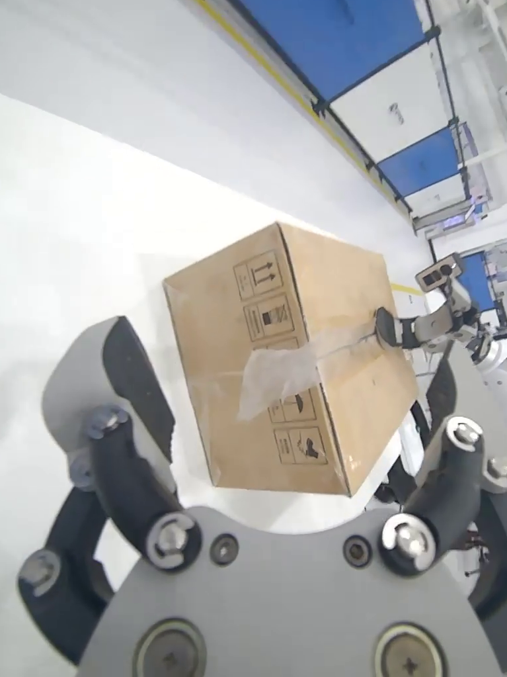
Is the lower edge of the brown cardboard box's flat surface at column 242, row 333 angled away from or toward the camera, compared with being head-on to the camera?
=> Away
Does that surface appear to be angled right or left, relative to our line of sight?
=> Left
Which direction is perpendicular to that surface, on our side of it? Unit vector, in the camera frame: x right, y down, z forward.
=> (-0.60, 0.13, -0.79)
